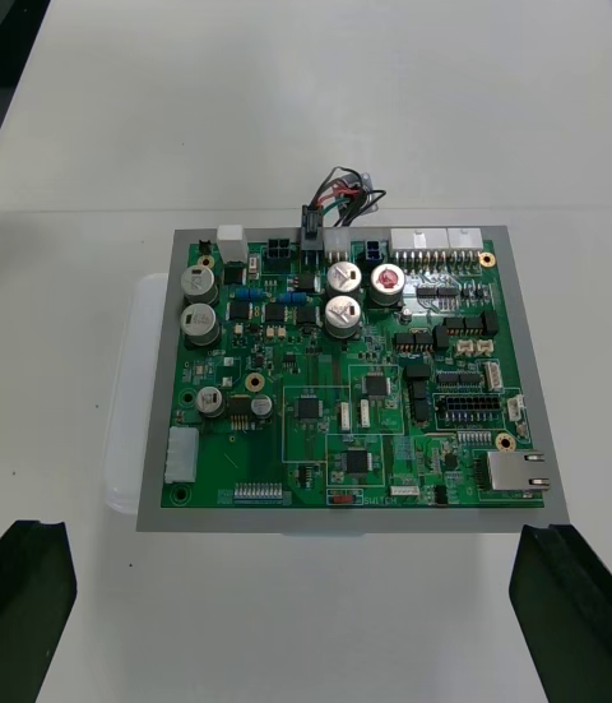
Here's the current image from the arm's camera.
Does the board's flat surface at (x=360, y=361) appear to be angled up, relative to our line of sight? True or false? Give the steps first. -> Normal (right, down, forward): (-0.03, -0.34, -0.94)
Result: true
